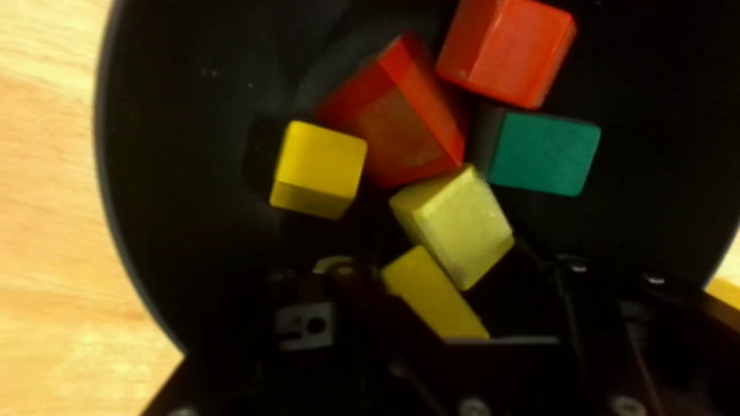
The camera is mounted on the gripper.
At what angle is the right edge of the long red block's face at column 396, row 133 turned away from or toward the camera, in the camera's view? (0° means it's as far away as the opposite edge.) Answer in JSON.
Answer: {"direction": "toward", "degrees": 20}
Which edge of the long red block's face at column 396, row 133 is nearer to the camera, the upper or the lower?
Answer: Upper.
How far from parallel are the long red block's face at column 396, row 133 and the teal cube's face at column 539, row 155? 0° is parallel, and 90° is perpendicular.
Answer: 26°.
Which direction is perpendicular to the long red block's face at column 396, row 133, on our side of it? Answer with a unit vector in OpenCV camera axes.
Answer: (-0.34, 0.63, -0.70)
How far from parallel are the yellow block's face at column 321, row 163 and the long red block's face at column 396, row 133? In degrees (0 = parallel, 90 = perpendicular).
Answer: 48°.
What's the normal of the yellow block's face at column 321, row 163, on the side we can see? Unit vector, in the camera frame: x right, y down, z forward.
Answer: (0.24, 0.13, -0.96)
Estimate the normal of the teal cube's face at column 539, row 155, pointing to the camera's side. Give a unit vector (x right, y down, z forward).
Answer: (-0.09, 0.34, -0.93)
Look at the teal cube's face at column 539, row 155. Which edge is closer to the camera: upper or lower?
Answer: Upper.
